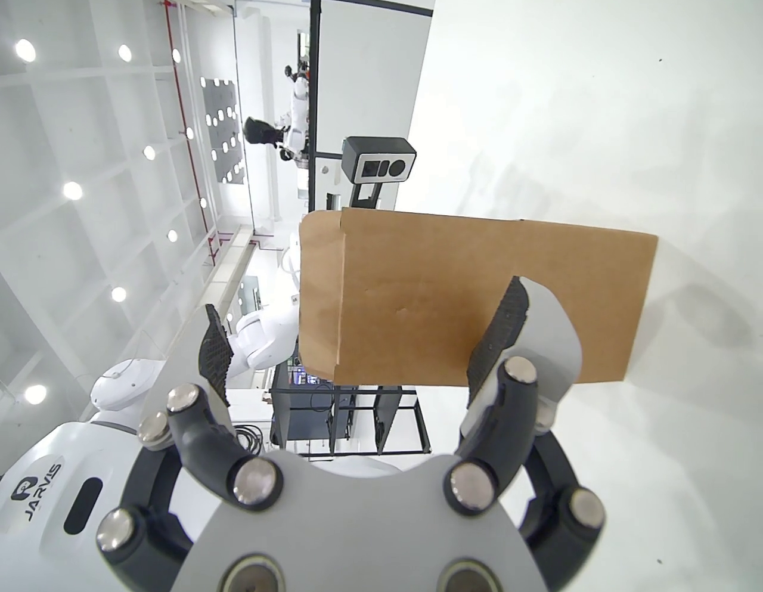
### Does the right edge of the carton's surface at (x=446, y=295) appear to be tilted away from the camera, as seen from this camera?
yes

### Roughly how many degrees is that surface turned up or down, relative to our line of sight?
12 deg down

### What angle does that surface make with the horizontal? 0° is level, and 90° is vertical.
90 deg

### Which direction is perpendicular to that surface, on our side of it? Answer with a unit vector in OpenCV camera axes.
x=0.19, y=0.19, z=-0.96

